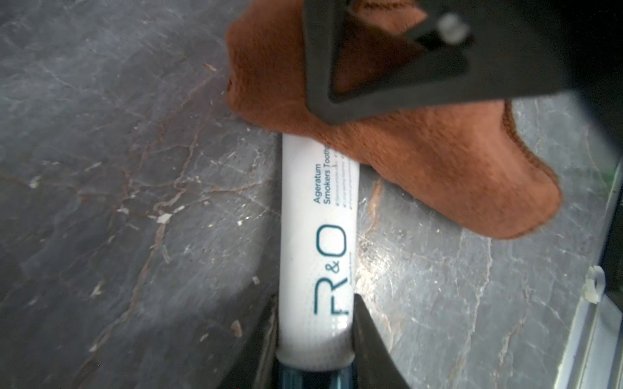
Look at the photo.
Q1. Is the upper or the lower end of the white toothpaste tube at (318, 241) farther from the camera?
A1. upper

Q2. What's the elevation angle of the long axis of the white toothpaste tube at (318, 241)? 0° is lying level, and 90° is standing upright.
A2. 8°

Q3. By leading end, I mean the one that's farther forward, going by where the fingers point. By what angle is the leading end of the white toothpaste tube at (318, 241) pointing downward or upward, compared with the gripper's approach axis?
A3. up by 39°

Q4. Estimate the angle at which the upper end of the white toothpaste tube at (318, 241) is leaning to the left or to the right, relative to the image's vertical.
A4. right by 5°

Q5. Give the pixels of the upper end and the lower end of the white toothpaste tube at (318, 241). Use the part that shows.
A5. (327, 136) and (308, 371)

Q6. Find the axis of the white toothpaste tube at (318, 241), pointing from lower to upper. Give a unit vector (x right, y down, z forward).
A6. x=0.10, y=-0.92, z=0.38

